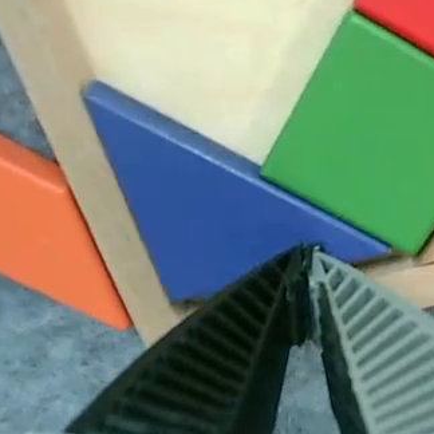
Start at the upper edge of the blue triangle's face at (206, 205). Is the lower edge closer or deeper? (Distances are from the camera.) Deeper.
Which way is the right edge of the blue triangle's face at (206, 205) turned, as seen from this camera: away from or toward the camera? Toward.
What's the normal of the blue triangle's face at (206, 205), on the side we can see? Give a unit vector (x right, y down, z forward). x=-0.23, y=0.39, z=-0.89
